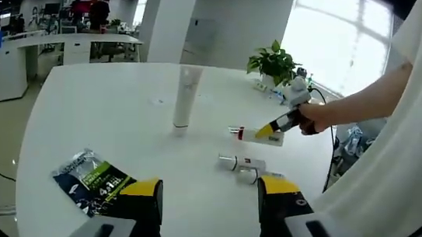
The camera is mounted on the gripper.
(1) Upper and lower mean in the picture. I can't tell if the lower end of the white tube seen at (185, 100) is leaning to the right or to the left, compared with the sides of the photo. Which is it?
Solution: left
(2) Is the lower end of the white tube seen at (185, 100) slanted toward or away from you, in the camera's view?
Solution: away
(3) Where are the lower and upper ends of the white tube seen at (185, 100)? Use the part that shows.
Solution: (177, 134) and (193, 66)
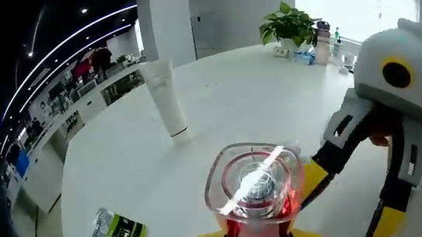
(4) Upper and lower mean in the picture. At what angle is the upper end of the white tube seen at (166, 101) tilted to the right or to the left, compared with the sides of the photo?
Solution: 20 degrees left
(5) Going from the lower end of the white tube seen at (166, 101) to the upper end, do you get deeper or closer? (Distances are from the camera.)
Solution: closer
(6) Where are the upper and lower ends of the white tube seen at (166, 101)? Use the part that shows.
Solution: (153, 58) and (183, 143)
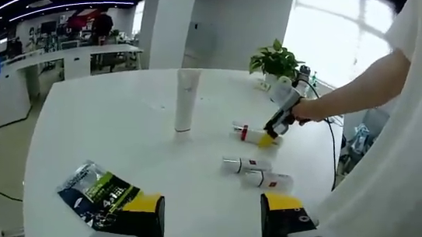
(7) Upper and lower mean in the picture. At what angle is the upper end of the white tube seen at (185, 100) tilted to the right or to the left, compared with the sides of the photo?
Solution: 6 degrees right
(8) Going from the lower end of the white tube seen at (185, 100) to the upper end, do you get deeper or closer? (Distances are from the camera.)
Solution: closer
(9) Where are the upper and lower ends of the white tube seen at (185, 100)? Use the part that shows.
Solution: (189, 68) and (182, 132)
